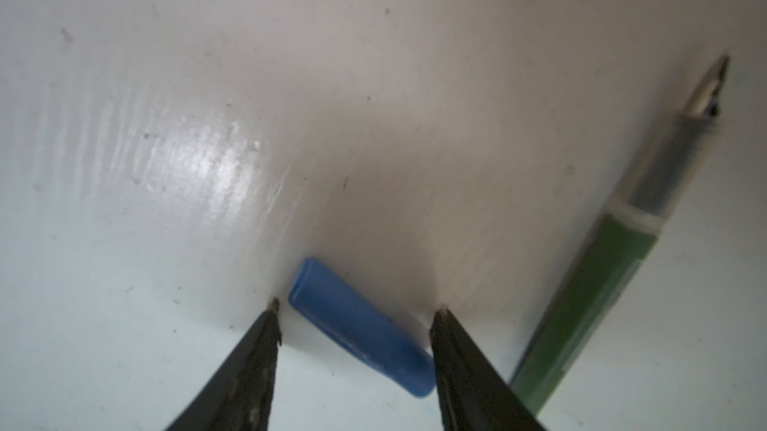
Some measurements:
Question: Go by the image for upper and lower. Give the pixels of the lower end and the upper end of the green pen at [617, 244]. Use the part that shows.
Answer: [521, 402] and [731, 56]

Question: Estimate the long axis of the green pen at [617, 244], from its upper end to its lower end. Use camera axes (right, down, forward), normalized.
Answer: (-0.35, 0.86, 0.39)

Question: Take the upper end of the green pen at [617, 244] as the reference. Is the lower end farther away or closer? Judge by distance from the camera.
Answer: Farther away

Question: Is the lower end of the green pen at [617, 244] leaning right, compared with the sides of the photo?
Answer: Nope

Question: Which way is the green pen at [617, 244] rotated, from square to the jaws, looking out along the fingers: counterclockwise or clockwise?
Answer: Clockwise

